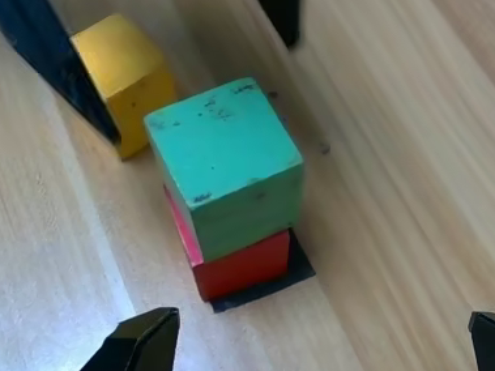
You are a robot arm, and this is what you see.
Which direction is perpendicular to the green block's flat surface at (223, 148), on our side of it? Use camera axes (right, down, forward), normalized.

x=-0.07, y=-0.56, z=-0.83

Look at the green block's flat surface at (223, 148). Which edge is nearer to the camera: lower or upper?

lower

